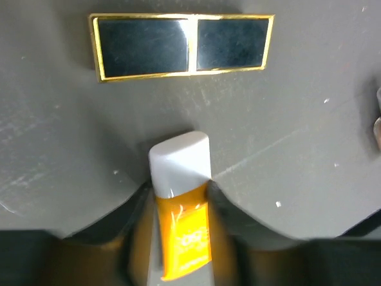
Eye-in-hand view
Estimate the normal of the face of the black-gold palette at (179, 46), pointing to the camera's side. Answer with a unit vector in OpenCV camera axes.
x=0.41, y=0.44, z=-0.80
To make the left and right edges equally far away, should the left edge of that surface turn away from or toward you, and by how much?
Turn it away from me by 22 degrees
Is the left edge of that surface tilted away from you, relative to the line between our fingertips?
No
